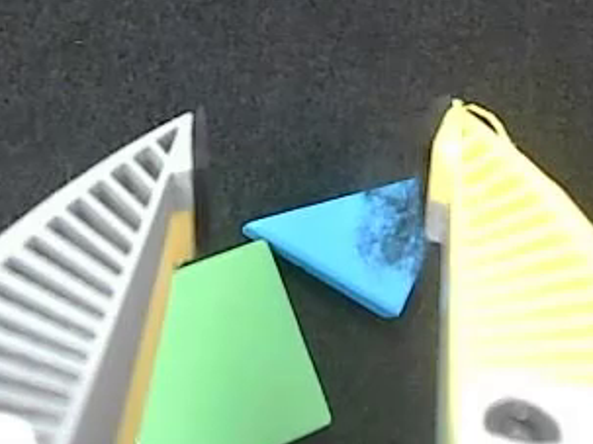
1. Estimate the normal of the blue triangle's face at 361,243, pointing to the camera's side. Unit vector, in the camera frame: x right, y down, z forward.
(0.18, -0.17, -0.97)
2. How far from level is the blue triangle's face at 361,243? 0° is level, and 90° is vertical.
1°.
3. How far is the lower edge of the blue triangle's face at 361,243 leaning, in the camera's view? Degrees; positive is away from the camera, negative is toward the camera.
-9
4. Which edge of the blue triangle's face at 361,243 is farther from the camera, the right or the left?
The right edge.
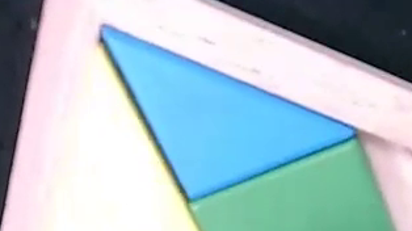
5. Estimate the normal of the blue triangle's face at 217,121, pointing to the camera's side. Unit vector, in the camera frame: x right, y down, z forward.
(-0.21, 0.17, -0.96)
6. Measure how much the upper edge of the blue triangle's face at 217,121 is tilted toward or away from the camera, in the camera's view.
Toward the camera by 11°.
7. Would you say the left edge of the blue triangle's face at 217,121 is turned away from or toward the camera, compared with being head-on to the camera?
Away from the camera.
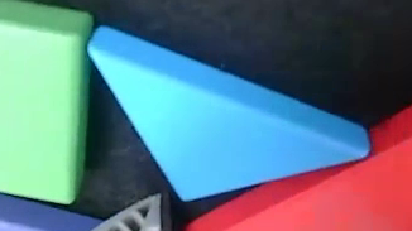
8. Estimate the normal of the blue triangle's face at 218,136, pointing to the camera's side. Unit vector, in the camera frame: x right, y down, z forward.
(-0.08, 0.63, -0.77)
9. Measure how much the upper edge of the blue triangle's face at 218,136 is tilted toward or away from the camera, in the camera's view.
Toward the camera by 41°.
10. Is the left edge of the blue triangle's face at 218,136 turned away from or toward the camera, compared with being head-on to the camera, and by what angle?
Away from the camera by 5°.
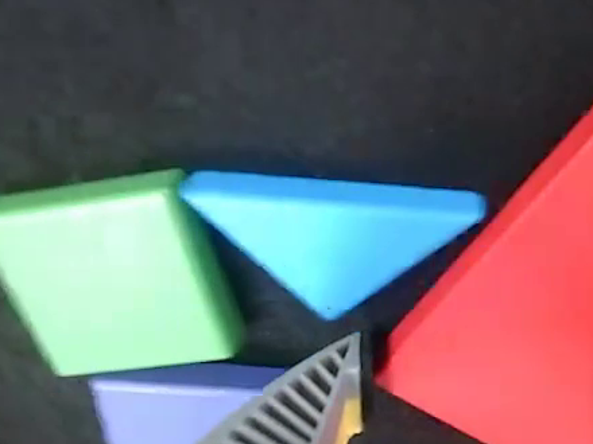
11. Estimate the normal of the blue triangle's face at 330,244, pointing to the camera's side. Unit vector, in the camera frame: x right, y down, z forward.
(-0.13, 0.48, -0.87)
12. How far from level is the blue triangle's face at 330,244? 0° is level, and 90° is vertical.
3°.
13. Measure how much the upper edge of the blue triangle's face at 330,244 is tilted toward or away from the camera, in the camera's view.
Toward the camera by 31°.
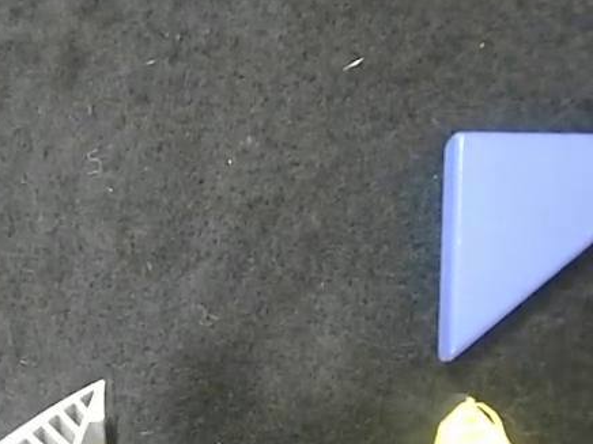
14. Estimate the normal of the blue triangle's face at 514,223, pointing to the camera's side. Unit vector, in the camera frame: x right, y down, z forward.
(0.09, -0.25, -0.96)
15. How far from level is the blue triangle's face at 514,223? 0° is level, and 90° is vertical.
1°.
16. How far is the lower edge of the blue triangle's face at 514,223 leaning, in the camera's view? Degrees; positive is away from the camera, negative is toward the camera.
-15
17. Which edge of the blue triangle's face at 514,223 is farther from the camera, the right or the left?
The right edge.
